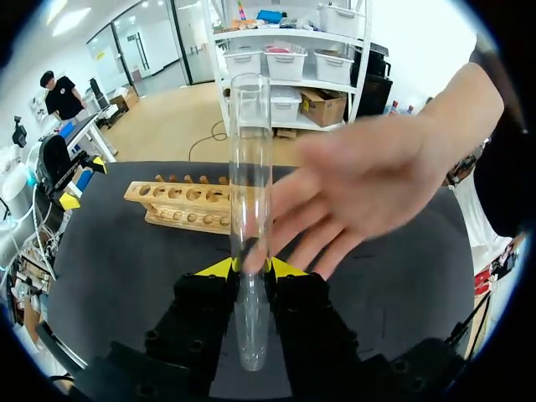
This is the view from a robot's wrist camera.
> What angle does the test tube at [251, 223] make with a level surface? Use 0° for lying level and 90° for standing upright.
30 degrees
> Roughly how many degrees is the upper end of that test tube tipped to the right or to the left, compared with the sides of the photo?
0 degrees
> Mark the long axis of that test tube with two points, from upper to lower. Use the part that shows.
[252, 74] and [252, 370]
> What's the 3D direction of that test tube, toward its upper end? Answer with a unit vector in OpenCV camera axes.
(0.00, -1.00, 0.04)
